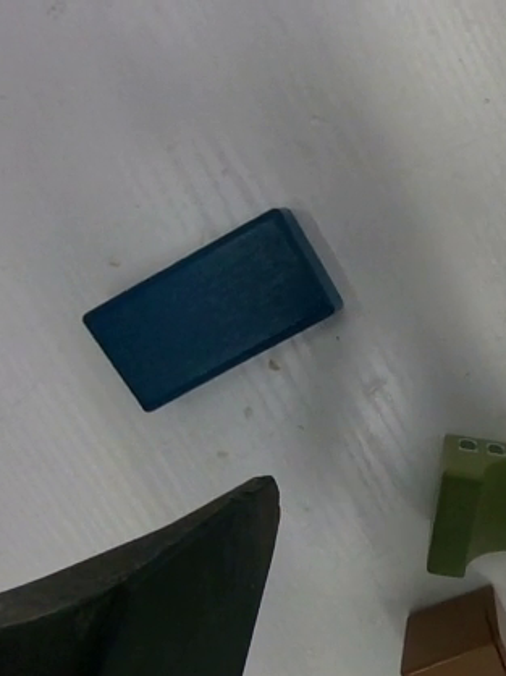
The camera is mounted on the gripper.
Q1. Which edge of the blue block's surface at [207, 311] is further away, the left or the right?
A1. the left edge

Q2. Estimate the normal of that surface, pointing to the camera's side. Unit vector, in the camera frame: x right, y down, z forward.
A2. [-0.29, 0.18, -0.94]

